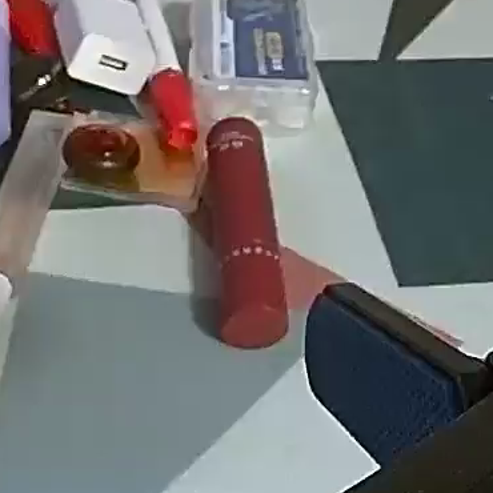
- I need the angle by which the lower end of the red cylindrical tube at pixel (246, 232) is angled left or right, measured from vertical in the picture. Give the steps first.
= Ends: lower (261, 347); upper (228, 117)
Result: 8° right
